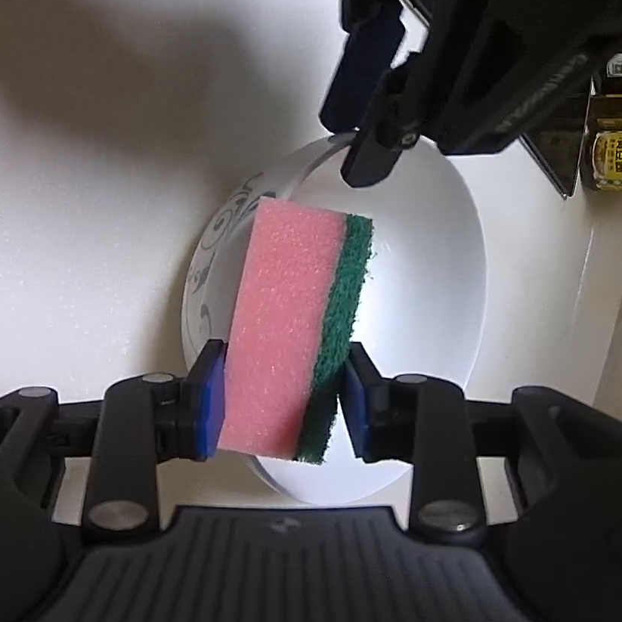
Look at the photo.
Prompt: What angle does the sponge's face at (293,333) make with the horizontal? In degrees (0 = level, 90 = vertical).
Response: 42 degrees

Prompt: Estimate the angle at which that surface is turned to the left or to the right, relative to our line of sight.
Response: 0 degrees

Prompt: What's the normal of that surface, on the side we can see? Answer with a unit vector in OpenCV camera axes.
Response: x=0.03, y=-0.02, z=-1.00

